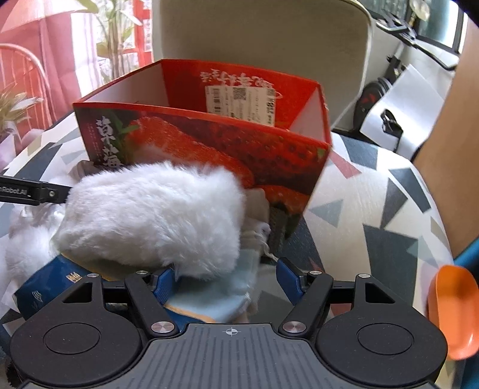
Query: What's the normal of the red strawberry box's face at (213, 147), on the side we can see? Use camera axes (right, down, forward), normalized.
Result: [-0.28, 0.66, -0.70]
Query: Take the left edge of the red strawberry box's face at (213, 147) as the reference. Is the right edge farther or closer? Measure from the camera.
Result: Closer.
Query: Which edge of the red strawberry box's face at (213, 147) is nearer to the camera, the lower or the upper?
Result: Upper.
